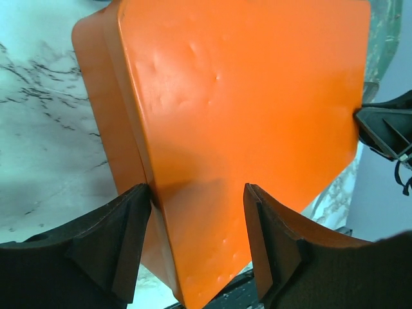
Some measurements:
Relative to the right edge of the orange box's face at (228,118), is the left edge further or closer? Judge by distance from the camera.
Closer

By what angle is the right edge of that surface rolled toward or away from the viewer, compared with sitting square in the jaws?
Away by 44 degrees

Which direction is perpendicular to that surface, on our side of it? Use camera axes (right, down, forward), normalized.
[0.68, 0.18, -0.71]

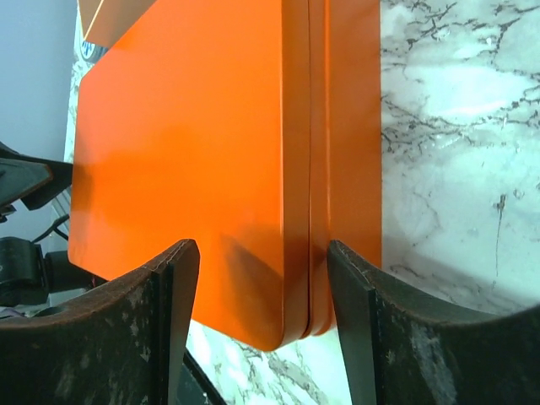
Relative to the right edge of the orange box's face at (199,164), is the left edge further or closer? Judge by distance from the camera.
Further

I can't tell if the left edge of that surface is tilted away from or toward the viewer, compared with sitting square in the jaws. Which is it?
Away

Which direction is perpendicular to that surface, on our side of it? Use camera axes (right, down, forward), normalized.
[-0.71, -0.01, -0.70]

